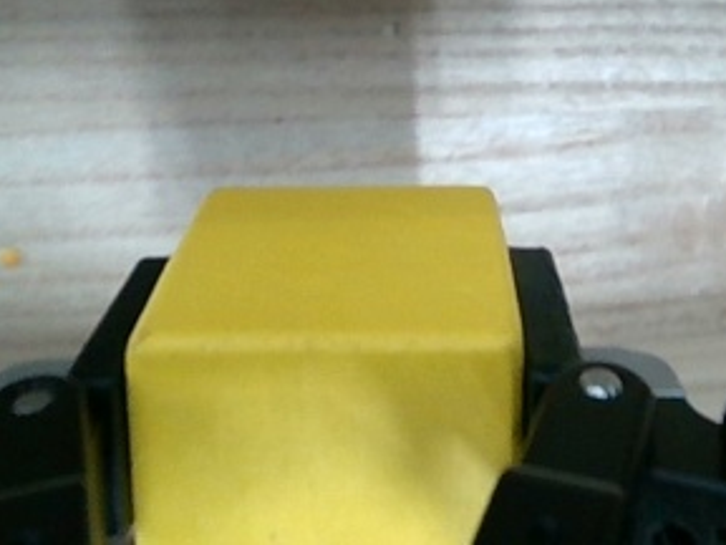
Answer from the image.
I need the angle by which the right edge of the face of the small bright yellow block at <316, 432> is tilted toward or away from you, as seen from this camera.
Toward by 3 degrees

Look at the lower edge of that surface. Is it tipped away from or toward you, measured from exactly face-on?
Away

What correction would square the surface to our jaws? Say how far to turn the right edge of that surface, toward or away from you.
Turn it toward me by 1 degree

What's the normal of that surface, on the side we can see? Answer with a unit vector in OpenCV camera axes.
[-0.01, 0.38, -0.92]

